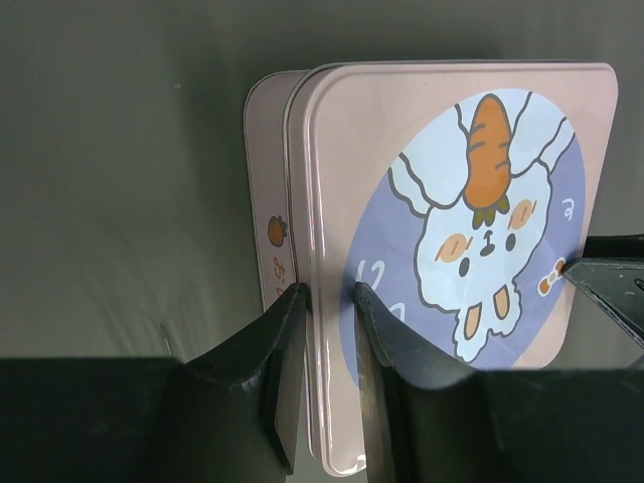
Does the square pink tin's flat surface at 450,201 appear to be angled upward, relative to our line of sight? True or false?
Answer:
false
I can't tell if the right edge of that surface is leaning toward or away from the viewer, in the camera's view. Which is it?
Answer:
away
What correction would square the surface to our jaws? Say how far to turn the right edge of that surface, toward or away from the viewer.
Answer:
turn it toward the viewer by 30 deg
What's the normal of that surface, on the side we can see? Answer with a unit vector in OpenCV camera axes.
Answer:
x=0.47, y=0.31, z=-0.83
